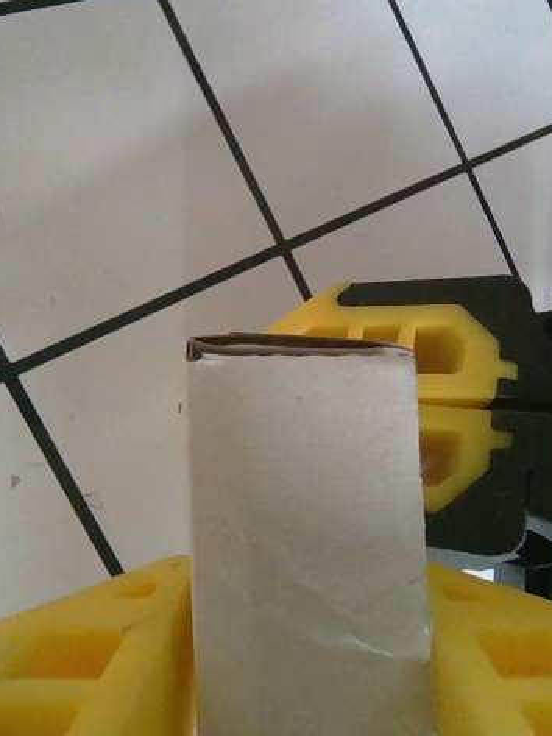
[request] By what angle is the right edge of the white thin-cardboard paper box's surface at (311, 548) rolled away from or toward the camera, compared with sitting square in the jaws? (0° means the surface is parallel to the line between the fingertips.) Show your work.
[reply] Normal (right, down, forward): (0.05, -0.13, -0.99)
Line between the fingertips: (1.00, 0.00, -0.03)
Result: Away by 5 deg.
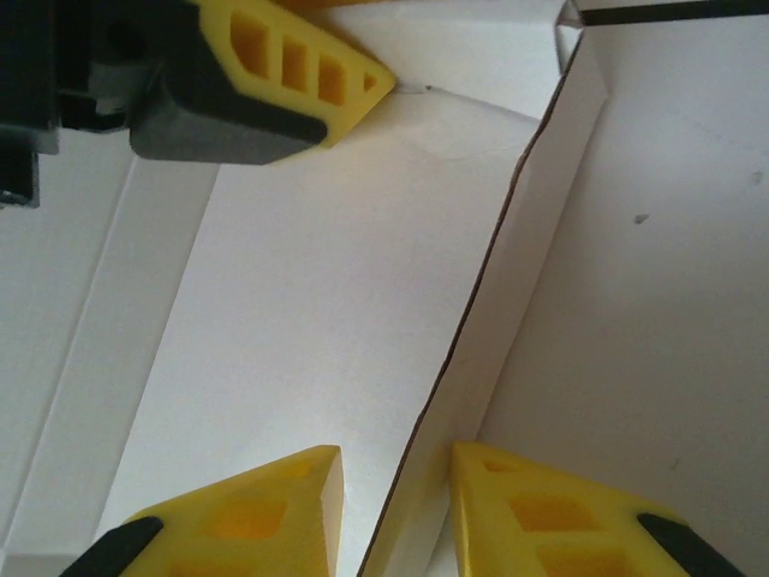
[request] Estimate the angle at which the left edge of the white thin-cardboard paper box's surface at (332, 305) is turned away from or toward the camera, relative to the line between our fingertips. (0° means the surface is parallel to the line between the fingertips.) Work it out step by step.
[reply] Normal (right, down, forward): (-0.57, -0.17, -0.80)
Line between the fingertips: (1.00, -0.02, -0.01)
Result: Away by 34 deg.
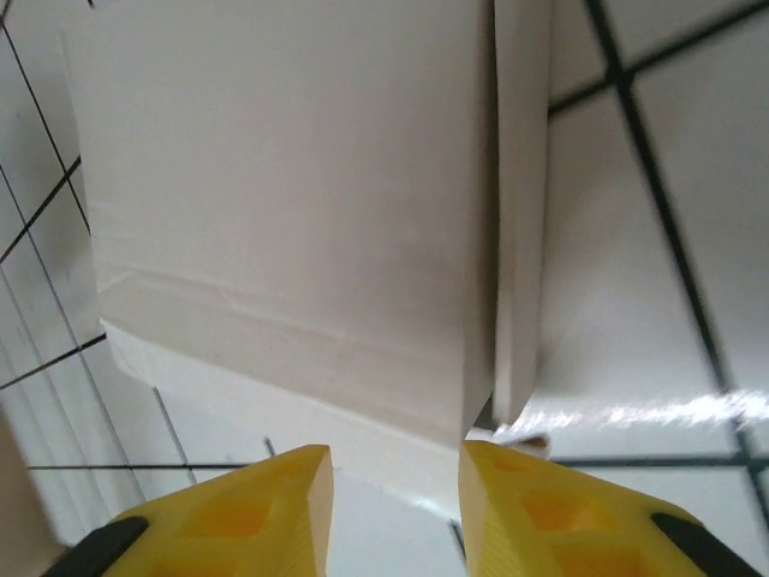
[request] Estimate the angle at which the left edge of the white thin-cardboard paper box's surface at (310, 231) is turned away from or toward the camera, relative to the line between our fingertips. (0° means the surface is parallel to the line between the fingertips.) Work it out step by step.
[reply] Normal (right, down, forward): (-0.60, 0.18, -0.78)
Line between the fingertips: (1.00, -0.02, -0.01)
Result: Away by 36 deg.
